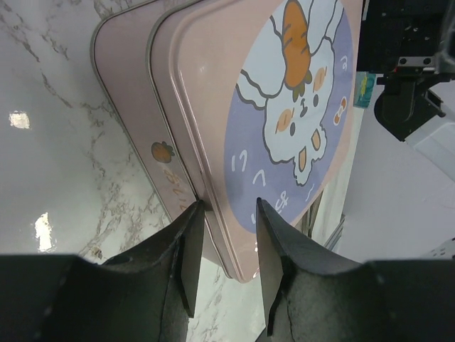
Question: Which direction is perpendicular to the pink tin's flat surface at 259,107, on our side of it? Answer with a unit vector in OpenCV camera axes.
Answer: x=0.76, y=0.28, z=-0.58

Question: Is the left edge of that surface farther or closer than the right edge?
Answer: Closer.

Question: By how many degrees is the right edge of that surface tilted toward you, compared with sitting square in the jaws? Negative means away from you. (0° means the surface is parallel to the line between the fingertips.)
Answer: -50

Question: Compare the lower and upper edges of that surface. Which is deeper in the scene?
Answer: Lower.

